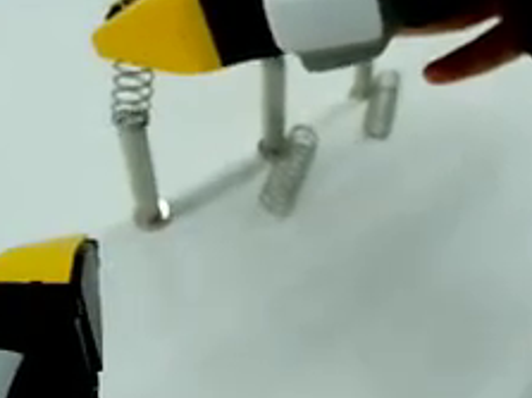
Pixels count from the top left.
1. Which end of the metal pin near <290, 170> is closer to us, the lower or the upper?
The lower end.
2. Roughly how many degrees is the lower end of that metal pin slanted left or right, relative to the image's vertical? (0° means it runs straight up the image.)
Left by 25 degrees.
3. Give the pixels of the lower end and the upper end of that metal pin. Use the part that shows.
<270, 213> and <309, 127>
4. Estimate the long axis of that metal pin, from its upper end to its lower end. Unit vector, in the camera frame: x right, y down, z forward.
(-0.33, 0.68, -0.65)
